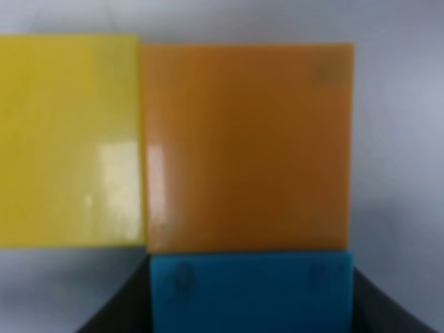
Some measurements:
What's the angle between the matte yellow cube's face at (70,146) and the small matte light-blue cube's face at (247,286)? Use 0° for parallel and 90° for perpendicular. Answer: 1°
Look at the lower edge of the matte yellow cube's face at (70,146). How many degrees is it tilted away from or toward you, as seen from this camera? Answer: 4° away from me
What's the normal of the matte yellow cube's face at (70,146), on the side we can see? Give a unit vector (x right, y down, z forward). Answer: (0.00, 0.12, -0.99)
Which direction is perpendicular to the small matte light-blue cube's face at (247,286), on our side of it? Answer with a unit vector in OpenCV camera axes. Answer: (-0.01, 0.10, -0.99)
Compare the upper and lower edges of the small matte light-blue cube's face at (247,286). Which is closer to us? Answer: the upper edge
